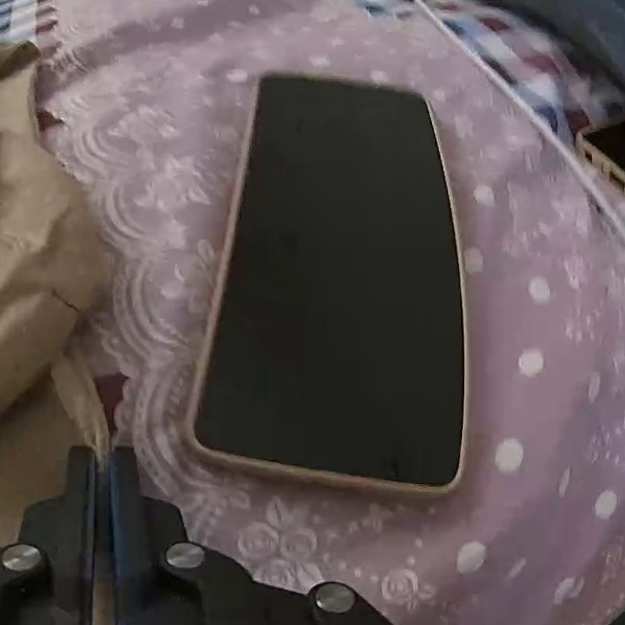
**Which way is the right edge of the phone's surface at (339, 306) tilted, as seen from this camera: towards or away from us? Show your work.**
Normal (right, down, forward): x=0.12, y=-0.48, z=-0.87
Result: Away from us

